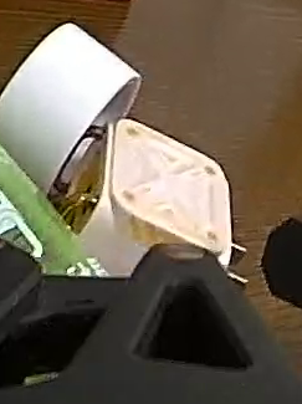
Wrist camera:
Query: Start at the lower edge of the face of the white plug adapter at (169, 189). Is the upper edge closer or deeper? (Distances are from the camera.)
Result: Deeper.
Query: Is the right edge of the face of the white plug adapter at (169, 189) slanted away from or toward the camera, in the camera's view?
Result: Away from the camera.
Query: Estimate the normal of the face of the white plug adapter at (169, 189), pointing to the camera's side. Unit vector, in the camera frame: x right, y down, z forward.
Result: (0.50, -0.67, -0.55)
